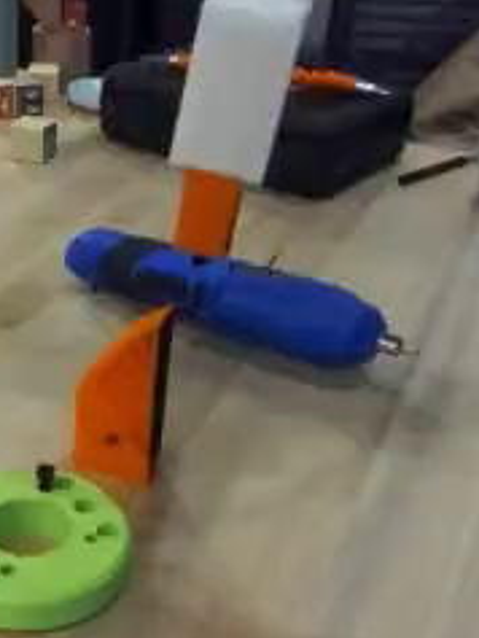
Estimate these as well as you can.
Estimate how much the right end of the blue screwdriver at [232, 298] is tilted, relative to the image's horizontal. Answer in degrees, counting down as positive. 17
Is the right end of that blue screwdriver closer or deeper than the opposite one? Closer.
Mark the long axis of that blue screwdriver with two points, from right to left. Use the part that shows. [402, 350] and [67, 247]
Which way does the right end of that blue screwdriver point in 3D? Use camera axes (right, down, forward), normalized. x=0.88, y=0.29, z=-0.39
